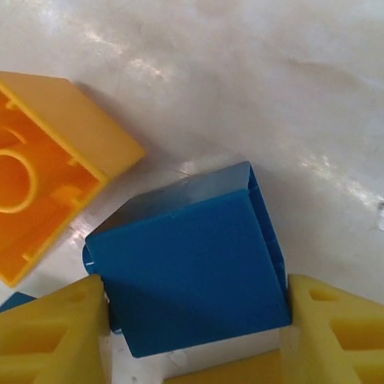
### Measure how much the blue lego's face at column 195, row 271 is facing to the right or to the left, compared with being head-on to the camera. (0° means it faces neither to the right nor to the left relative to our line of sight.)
8 degrees left.

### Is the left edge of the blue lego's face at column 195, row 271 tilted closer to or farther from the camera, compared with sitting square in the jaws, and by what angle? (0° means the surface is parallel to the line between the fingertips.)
8 degrees farther.

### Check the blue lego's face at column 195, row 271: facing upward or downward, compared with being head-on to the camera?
Down.

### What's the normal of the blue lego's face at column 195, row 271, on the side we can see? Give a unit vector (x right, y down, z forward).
[-0.13, 0.28, -0.95]

